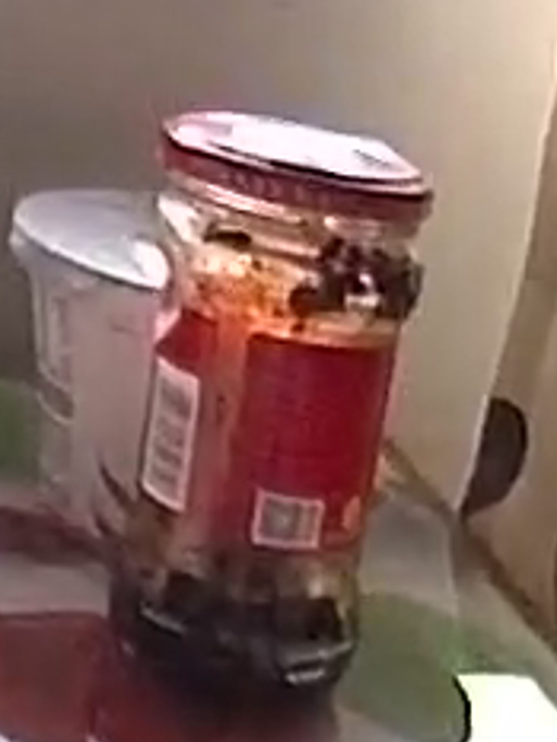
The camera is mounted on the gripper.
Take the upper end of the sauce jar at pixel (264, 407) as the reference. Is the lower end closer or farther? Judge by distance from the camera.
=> farther
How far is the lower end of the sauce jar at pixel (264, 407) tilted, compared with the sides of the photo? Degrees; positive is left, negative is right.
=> 7
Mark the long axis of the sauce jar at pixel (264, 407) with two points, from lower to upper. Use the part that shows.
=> (222, 691) and (291, 122)
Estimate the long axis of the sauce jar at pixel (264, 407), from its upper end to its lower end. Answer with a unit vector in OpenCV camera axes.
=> [-0.16, 0.95, 0.26]
